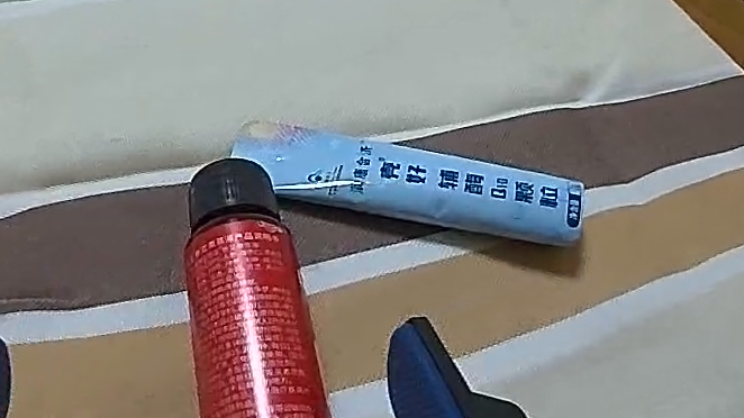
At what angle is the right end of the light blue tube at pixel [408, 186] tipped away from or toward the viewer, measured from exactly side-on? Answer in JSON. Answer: {"direction": "toward", "degrees": 2}
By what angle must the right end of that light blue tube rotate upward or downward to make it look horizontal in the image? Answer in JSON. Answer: {"turn": "up", "degrees": 11}
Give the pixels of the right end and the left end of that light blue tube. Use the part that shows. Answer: [584, 221] and [230, 151]
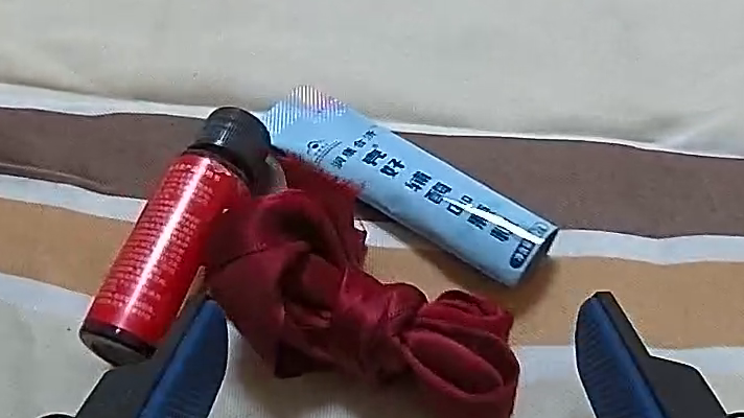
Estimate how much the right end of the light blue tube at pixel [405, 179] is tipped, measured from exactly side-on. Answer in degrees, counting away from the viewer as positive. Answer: -30
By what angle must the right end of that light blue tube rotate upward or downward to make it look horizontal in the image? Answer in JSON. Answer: {"turn": "up", "degrees": 32}
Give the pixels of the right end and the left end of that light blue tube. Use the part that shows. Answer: [540, 263] and [270, 94]
